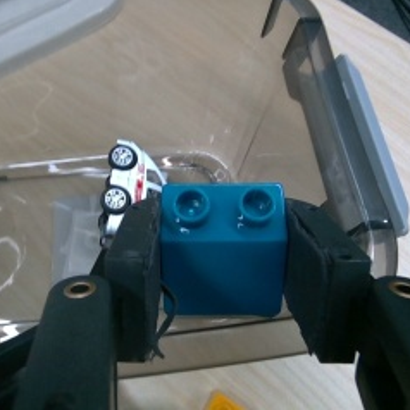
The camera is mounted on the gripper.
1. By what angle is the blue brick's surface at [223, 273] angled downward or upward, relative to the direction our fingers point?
1 degree down
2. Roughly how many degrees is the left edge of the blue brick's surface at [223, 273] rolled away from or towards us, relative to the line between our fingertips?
2 degrees away
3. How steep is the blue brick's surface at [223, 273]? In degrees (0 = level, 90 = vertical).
43 degrees
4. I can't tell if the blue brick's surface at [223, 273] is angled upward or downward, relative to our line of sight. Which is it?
Down
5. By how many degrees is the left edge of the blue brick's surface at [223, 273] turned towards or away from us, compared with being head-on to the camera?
3 degrees towards
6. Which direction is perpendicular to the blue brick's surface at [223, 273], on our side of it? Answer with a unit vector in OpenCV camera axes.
(0.01, 0.33, -0.95)
